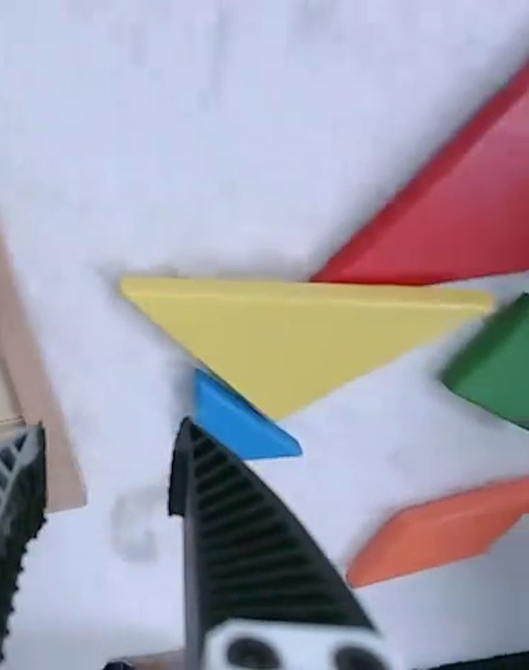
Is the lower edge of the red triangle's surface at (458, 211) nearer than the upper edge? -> No
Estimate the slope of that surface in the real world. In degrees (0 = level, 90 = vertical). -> 3 degrees
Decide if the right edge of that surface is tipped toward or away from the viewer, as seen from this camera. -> Away from the viewer
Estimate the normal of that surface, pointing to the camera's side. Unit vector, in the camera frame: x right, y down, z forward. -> x=0.26, y=0.57, z=-0.78
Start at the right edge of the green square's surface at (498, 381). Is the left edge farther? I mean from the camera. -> No
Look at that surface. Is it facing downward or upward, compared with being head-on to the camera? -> Downward
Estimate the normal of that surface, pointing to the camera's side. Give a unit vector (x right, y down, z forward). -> x=0.20, y=0.52, z=-0.83
